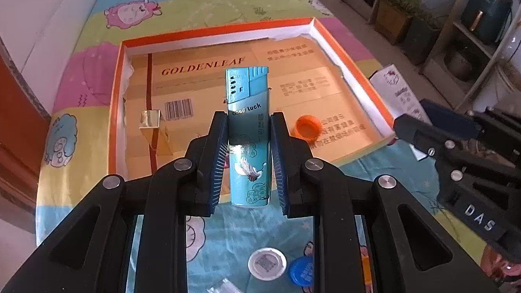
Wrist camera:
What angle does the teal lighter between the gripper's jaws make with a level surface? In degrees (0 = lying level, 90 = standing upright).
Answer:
34 degrees
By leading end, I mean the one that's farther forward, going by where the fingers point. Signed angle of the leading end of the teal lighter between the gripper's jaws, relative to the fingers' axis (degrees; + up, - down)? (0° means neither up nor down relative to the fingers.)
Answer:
60
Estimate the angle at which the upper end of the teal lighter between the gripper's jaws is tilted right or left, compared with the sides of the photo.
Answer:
left by 3 degrees
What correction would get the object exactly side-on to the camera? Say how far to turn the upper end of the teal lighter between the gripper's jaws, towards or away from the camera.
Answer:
turn it away from the camera by 5 degrees
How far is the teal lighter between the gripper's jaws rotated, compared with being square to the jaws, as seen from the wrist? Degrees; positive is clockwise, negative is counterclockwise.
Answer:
-3
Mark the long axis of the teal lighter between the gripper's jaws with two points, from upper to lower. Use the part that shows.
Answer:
(x=245, y=67) and (x=252, y=207)
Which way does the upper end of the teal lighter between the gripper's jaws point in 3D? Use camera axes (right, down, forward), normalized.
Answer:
(-0.05, -0.99, -0.12)
